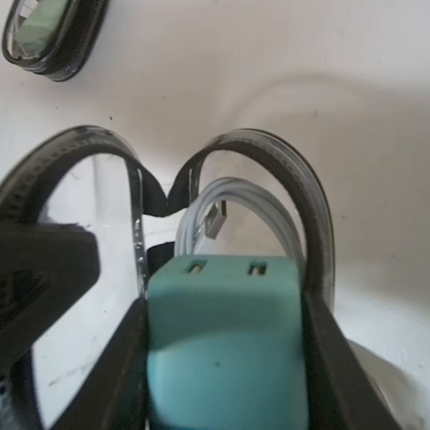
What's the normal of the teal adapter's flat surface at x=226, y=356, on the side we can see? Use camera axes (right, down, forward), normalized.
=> x=-0.11, y=0.11, z=-0.99
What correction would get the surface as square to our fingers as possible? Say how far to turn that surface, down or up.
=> Turn it 33 degrees down
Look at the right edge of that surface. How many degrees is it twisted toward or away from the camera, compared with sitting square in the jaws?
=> 6 degrees toward
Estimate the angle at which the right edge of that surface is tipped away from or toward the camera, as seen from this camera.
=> 5 degrees toward
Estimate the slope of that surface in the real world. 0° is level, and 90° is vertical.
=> 22 degrees
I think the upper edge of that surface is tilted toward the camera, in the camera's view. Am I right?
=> Yes
